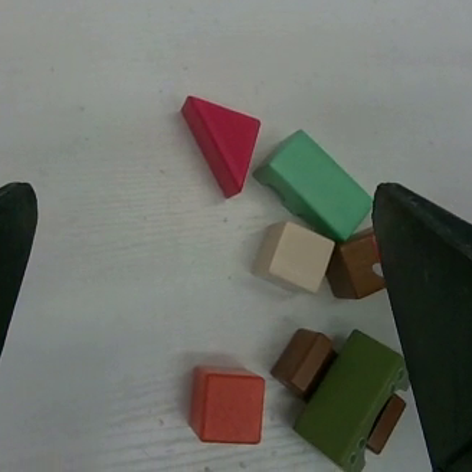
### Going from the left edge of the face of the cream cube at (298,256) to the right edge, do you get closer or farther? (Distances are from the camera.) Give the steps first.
Normal (right, down, forward): (0.23, -0.05, -0.97)
Result: farther

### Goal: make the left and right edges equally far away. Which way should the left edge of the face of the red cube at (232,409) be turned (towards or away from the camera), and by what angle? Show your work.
Normal (right, down, forward): (0.31, -0.06, -0.95)
Result: turn it 18° away from the camera

